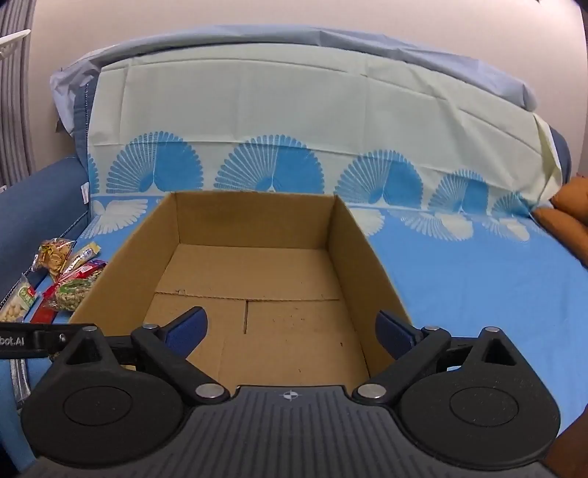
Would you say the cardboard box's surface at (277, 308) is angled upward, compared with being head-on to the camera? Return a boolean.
true
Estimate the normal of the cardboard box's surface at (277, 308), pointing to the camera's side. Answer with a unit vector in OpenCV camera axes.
[0.07, -0.86, -0.51]
